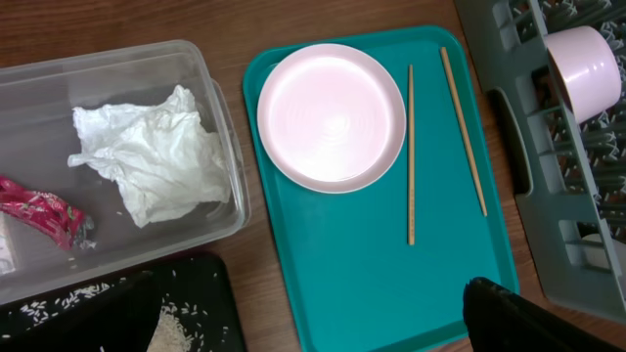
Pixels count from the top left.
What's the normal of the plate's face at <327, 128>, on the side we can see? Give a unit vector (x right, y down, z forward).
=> [0.16, -0.06, -0.99]
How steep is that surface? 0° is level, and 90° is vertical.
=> 1°
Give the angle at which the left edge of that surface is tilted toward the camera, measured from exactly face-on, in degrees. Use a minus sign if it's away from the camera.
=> 12
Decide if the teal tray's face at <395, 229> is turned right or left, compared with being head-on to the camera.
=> right
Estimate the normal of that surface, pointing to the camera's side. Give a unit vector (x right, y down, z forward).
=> [0.16, -0.06, -0.99]
